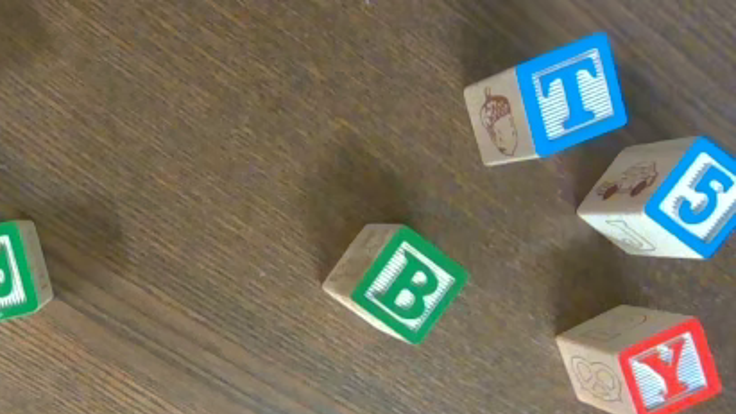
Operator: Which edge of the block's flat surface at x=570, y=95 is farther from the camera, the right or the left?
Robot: Right
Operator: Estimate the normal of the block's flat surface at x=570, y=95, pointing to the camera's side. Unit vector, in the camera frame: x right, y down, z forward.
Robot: x=0.32, y=-0.02, z=-0.95
